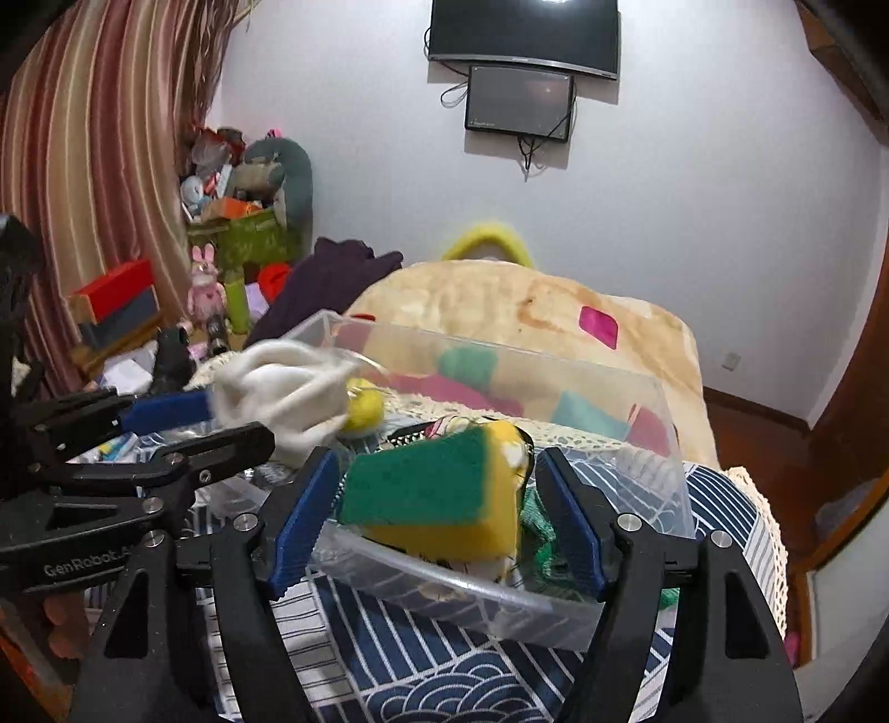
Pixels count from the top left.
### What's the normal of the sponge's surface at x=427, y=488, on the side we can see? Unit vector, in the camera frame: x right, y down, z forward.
[-0.50, -0.67, -0.55]

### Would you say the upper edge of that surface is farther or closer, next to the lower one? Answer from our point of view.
farther

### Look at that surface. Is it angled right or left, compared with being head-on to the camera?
left

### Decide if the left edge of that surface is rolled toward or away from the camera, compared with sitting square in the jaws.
away

